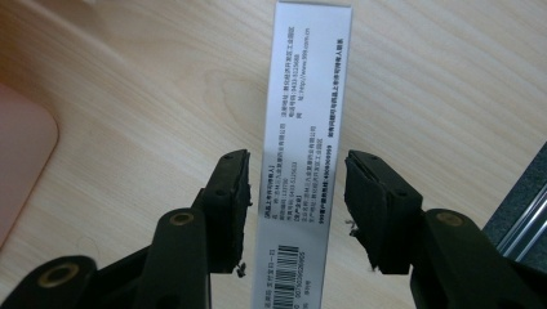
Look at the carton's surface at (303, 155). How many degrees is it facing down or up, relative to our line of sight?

Down by 5°.

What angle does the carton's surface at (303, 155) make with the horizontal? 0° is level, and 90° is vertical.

1°.

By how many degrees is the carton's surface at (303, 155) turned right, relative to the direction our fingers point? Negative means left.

-1

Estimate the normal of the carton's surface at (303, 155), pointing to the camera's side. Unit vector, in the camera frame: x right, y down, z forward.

[0.00, 0.09, -1.00]

